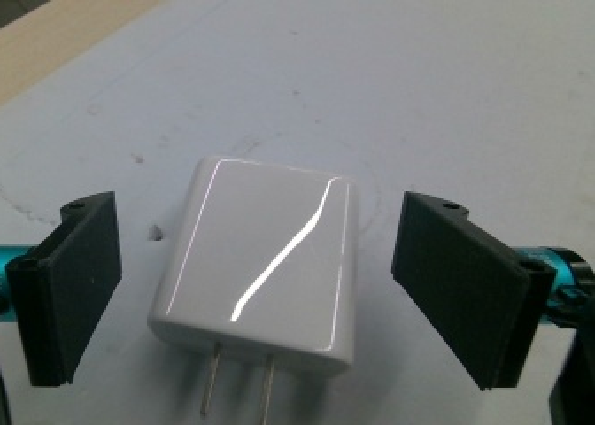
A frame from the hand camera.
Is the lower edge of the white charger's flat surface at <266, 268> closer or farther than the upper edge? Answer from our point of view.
closer
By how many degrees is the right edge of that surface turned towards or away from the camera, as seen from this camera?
away from the camera by 6°
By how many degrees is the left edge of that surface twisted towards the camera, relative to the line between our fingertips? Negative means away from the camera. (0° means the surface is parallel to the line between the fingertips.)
0
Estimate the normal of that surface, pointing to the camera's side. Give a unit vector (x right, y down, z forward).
[0.16, -0.51, -0.85]
